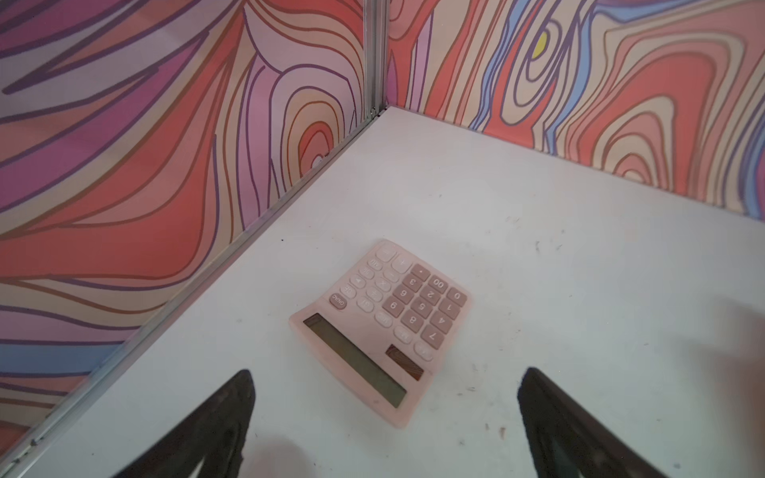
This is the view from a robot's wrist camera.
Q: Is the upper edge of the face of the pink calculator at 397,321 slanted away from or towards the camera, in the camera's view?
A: Away from the camera.
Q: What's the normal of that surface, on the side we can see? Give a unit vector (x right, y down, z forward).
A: [0.13, -0.70, -0.70]
